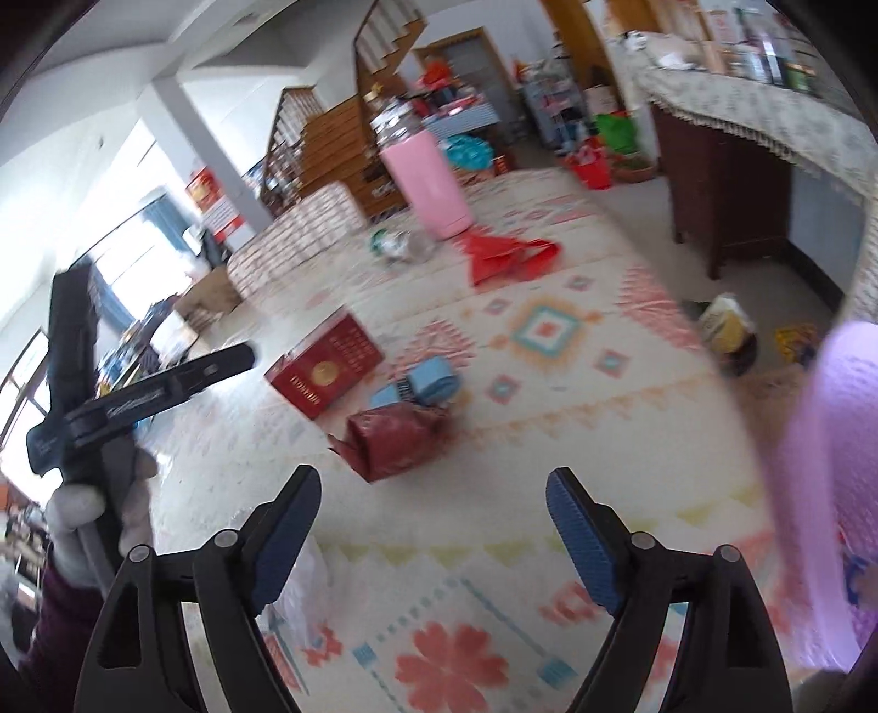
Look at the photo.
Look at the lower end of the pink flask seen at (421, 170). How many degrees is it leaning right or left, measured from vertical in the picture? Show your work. Ends: lower (455, 235); upper (383, 108)
Result: 30 deg right.
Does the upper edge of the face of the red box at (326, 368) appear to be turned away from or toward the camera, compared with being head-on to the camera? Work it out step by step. Normal (right, down, forward): x=0.52, y=0.37, z=-0.77
Result: Toward the camera.
